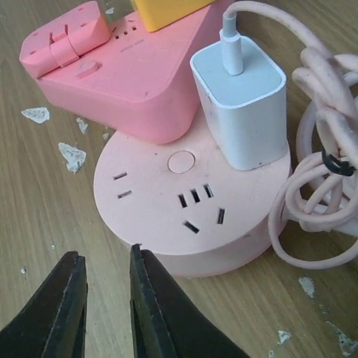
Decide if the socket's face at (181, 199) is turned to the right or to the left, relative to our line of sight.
Left
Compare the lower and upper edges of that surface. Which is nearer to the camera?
Lower
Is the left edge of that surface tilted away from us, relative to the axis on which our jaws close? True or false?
True
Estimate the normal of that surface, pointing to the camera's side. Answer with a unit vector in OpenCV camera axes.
(-0.26, -0.52, -0.81)
